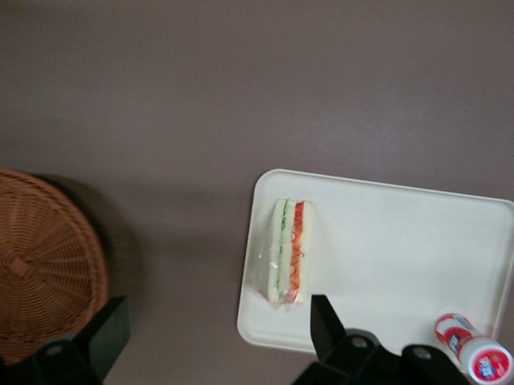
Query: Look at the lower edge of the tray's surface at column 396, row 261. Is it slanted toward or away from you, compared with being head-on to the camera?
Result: Away from me.
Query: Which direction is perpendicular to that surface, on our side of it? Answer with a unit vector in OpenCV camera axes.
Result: x=-0.05, y=0.10, z=-0.99
